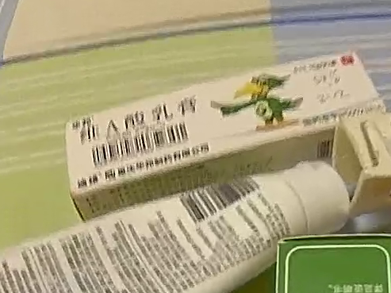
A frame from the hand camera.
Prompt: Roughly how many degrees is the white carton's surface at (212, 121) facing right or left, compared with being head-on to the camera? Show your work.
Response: Normal (right, down, forward): x=-0.14, y=-0.61, z=-0.78
Result: Left by 9°

